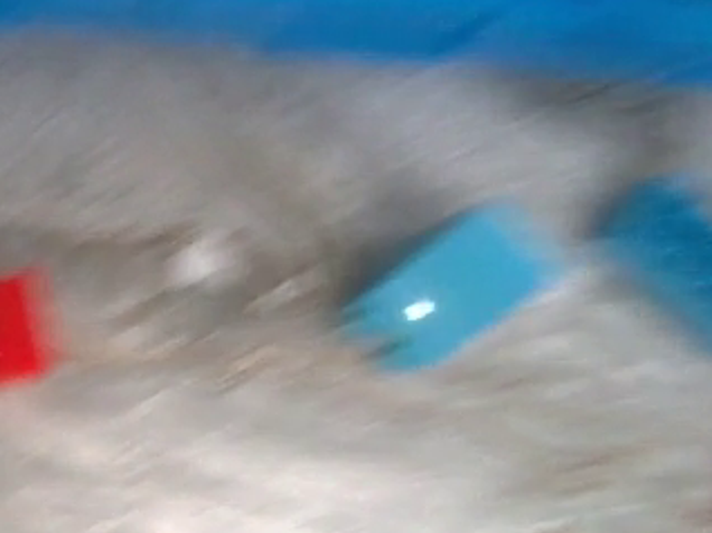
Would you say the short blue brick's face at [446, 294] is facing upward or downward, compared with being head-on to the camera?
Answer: Downward.
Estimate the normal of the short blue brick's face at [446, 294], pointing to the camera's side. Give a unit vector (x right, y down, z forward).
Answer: (-0.09, 0.34, -0.94)
